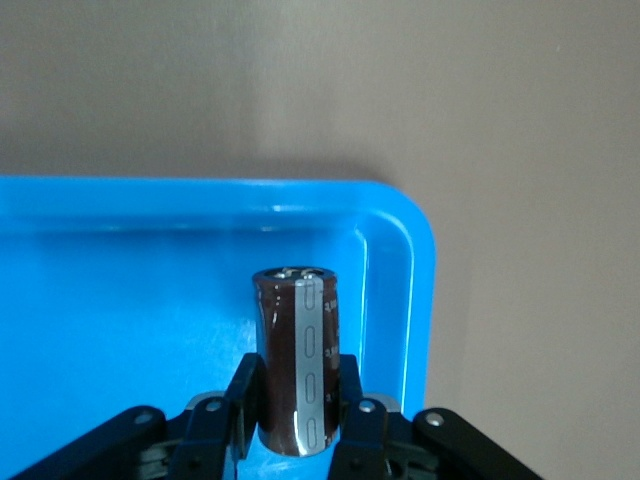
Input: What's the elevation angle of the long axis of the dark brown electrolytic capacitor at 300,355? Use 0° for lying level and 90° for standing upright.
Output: 7 deg
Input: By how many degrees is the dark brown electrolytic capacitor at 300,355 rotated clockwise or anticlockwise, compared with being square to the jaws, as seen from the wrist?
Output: 0 deg
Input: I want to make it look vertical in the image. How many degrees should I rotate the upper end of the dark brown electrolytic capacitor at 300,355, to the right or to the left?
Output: turn it 2 deg to the right
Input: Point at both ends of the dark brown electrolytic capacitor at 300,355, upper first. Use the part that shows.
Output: 297,267 and 303,454
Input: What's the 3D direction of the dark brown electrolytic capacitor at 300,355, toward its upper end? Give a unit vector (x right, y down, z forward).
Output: (-0.03, -1.00, -0.06)
